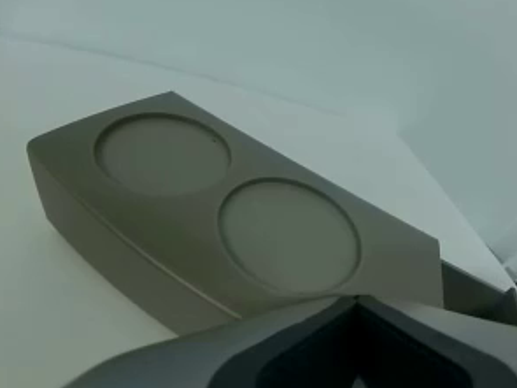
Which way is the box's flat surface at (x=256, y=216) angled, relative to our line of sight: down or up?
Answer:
up
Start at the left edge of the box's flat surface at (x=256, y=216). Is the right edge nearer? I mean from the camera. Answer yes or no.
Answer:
no
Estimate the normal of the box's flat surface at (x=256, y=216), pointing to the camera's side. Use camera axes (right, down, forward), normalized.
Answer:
(0.22, -0.68, -0.70)
